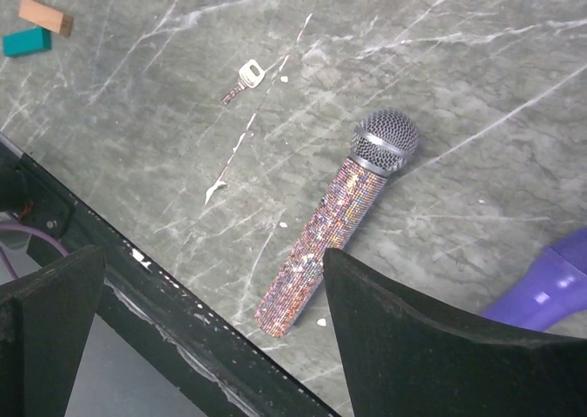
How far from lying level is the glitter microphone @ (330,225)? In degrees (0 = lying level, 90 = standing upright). 4 deg.
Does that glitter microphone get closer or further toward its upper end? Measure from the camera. Closer.
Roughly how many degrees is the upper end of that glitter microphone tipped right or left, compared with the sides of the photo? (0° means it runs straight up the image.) Right by 32 deg.
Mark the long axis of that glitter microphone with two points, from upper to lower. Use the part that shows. (401,112) and (263,330)
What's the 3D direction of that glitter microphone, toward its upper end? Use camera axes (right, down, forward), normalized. x=0.47, y=-0.83, z=-0.31
